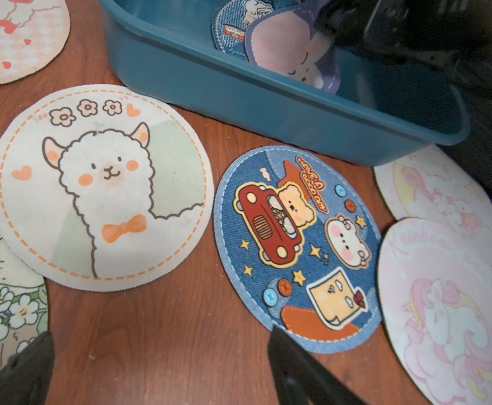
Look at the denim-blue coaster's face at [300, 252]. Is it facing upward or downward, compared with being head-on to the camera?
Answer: Up
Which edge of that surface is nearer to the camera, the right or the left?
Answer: Left
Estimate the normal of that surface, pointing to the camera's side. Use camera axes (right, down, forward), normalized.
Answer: [0.52, -0.37, -0.77]
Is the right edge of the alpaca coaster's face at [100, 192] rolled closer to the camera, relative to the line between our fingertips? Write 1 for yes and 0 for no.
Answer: 0
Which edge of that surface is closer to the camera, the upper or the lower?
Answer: Lower
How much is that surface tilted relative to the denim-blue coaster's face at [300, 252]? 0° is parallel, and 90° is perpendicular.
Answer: 1 degree
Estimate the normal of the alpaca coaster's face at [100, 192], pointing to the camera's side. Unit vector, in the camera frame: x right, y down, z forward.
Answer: [0.51, -0.36, -0.78]
